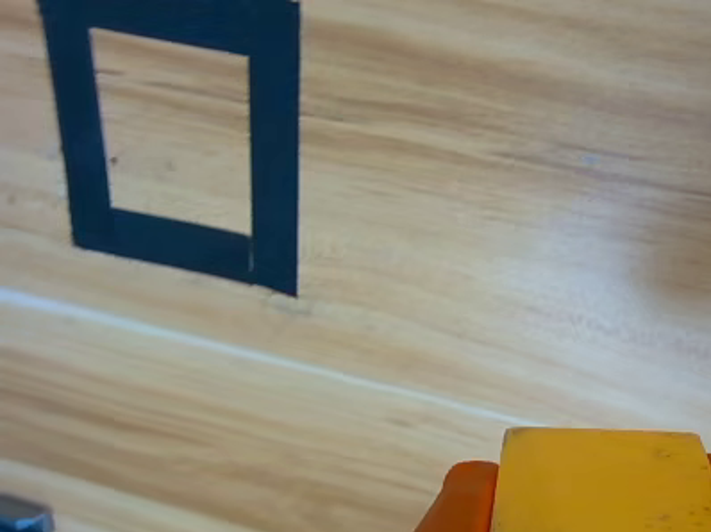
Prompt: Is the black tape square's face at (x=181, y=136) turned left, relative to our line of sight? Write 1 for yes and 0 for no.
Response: 1

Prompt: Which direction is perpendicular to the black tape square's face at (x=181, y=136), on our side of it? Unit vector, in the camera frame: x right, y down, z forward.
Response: x=-0.47, y=0.20, z=-0.86

